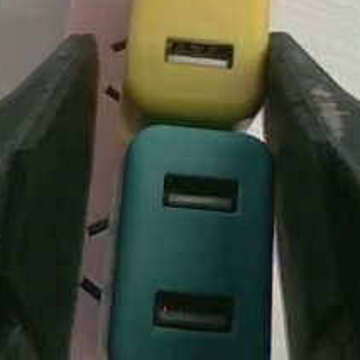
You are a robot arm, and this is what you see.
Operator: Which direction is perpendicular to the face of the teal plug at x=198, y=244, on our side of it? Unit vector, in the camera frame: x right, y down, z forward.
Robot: [0.08, -0.12, -0.99]
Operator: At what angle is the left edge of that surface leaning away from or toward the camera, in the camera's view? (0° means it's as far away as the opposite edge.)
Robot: toward by 6 degrees
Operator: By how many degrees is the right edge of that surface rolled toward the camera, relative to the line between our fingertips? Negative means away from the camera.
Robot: -5
